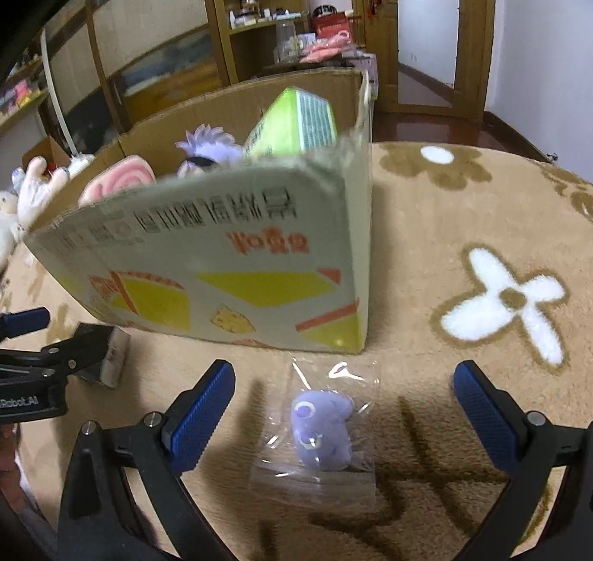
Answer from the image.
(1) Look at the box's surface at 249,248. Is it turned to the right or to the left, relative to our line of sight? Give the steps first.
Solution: Normal (right, down, forward): x=-0.17, y=0.81, z=-0.57
Result: left
